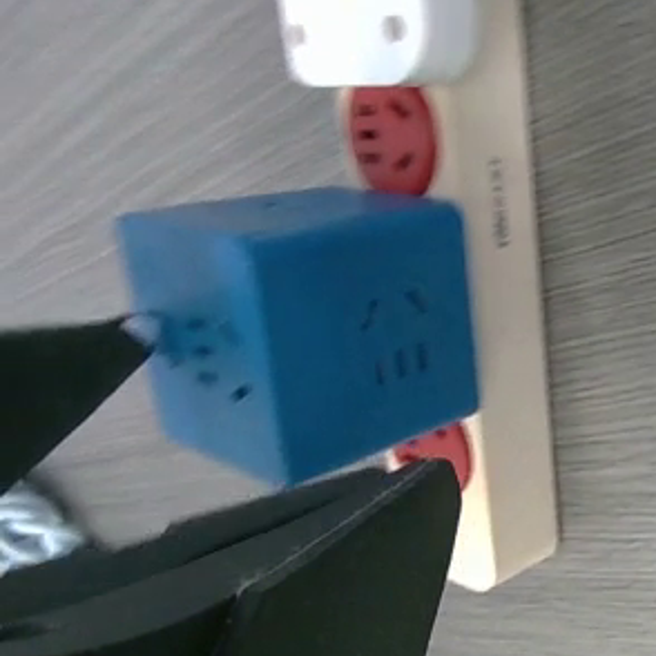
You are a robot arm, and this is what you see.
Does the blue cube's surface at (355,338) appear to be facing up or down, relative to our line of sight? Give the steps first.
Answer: Normal (right, down, forward): [0.58, 0.12, -0.81]
Result: down
